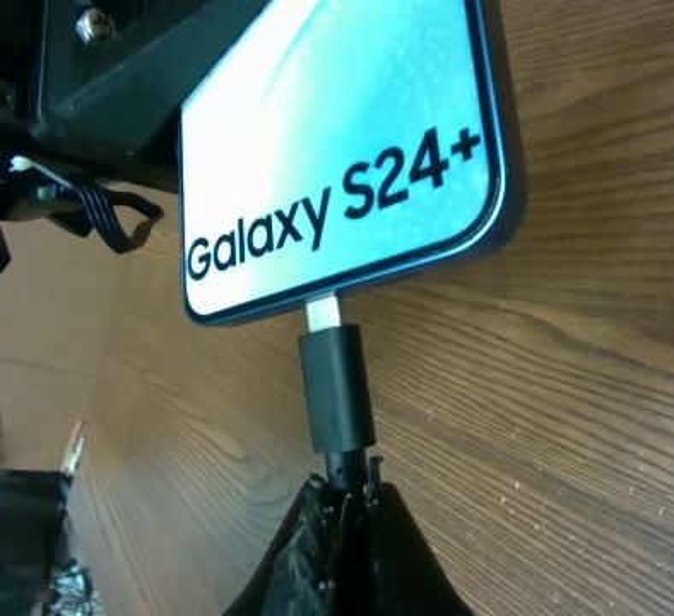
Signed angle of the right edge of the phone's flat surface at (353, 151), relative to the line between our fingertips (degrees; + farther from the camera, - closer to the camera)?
-39
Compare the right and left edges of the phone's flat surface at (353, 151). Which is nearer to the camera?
The right edge
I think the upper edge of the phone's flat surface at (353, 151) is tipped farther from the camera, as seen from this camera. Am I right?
Yes
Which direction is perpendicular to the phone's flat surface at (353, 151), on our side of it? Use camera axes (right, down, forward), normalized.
(-0.68, -0.08, -0.73)
